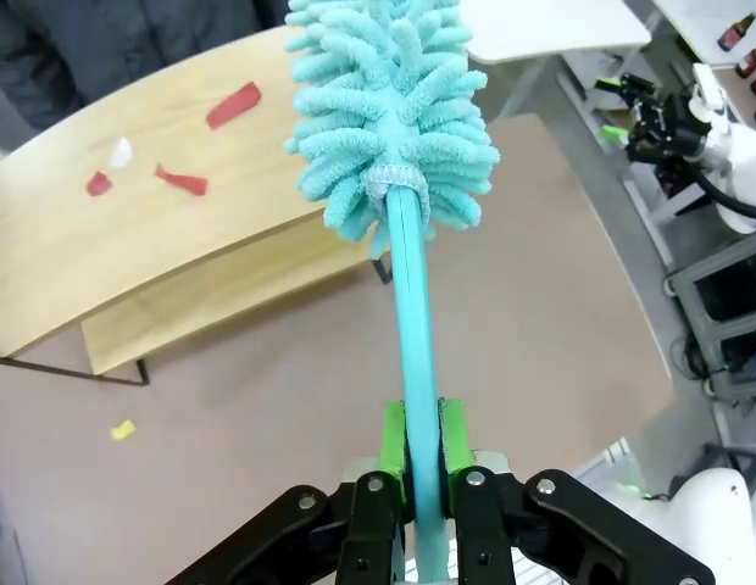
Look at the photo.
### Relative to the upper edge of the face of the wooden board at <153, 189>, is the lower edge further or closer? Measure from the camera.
closer

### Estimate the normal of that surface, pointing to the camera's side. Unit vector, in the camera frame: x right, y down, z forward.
[0.10, -0.23, -0.97]

